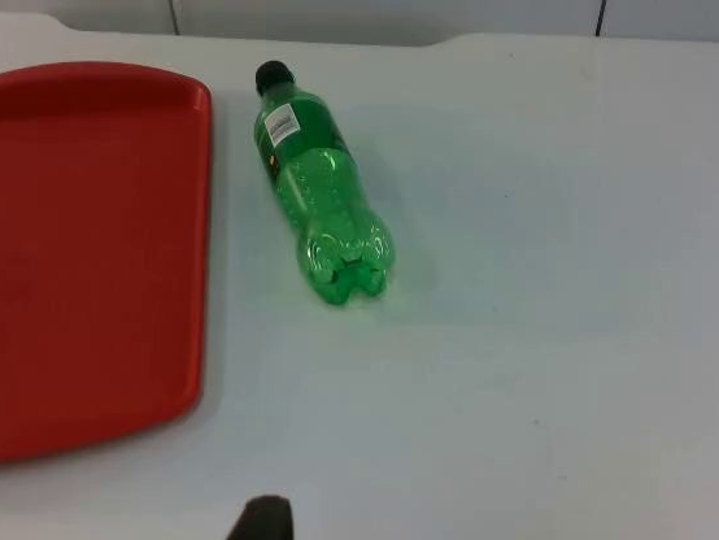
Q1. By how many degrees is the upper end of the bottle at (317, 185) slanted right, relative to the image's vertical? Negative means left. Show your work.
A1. Ends: upper (265, 63); lower (366, 299)
Result: -23

